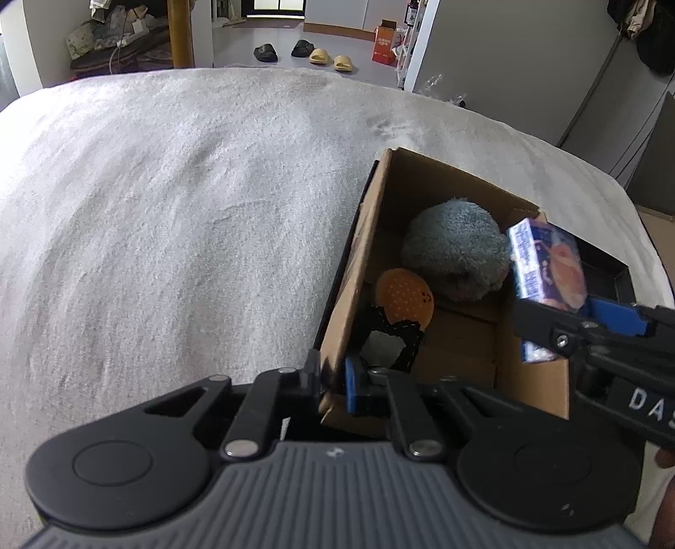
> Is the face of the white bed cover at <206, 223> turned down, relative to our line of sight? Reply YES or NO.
NO
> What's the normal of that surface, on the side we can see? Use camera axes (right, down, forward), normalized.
x=0.13, y=-0.54, z=-0.83
